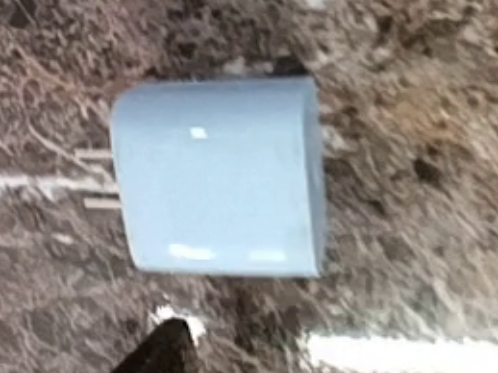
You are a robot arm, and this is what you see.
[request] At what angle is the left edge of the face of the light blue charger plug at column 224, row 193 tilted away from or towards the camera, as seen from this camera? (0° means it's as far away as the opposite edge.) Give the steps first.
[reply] Normal (right, down, forward): (-0.19, 0.38, -0.91)
Result: 14° away
